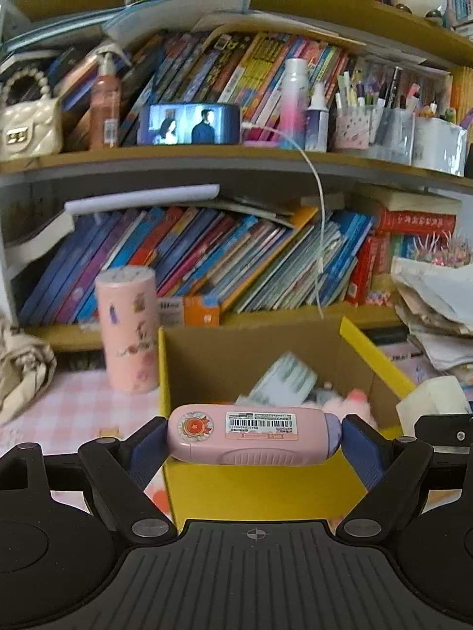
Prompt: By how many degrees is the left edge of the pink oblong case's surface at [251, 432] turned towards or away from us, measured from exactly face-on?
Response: 5 degrees towards

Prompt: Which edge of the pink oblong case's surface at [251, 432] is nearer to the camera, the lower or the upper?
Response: Lower

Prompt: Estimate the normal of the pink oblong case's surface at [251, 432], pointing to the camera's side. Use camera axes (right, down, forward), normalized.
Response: x=0.04, y=-0.70, z=-0.71

